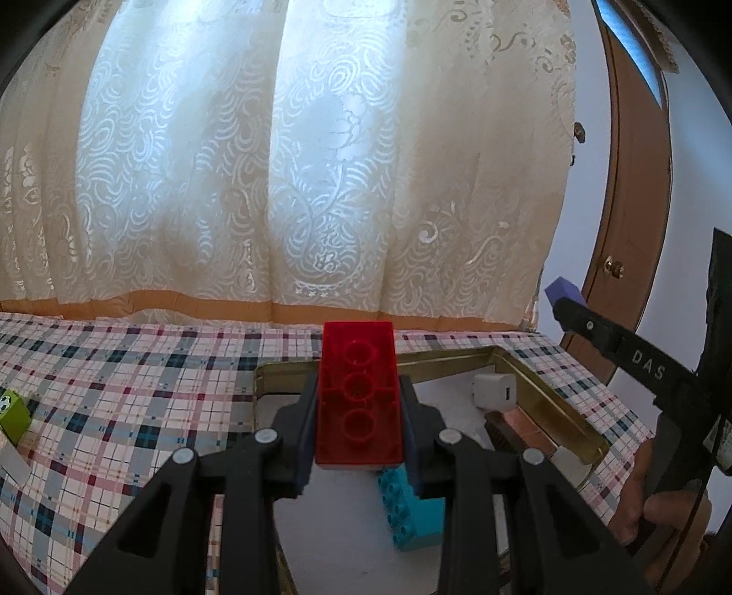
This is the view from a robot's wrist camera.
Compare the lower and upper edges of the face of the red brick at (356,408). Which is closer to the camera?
the lower edge
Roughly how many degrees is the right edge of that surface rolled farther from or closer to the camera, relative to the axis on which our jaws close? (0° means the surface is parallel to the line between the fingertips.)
1° closer to the camera
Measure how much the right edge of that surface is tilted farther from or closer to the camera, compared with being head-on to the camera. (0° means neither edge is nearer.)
0°
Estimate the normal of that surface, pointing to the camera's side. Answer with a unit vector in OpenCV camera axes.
(0.02, -0.62, -0.78)
